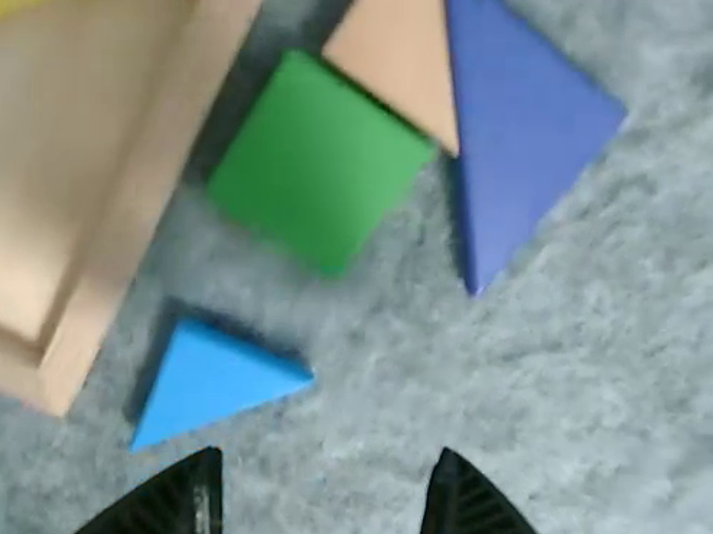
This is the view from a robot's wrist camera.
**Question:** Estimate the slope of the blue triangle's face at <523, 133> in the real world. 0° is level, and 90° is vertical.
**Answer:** 3 degrees

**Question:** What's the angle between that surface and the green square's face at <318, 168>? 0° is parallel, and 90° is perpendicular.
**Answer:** 4 degrees

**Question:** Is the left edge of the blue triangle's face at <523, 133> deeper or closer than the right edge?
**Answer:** closer

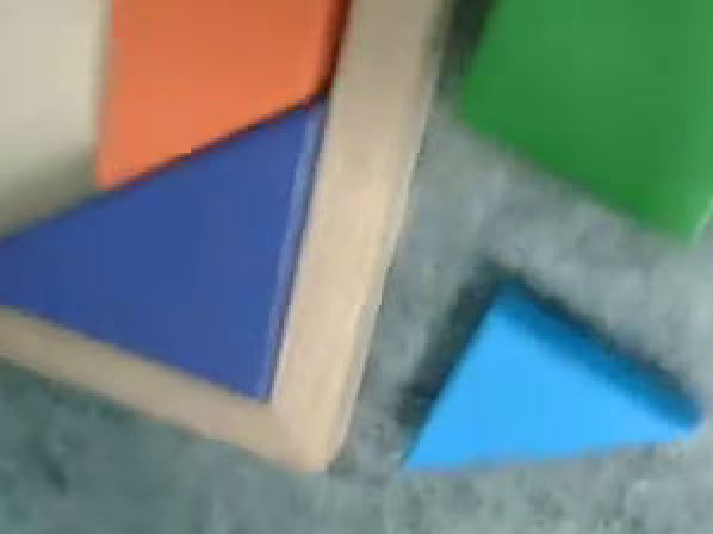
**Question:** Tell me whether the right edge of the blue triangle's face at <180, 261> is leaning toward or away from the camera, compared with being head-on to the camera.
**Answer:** toward the camera

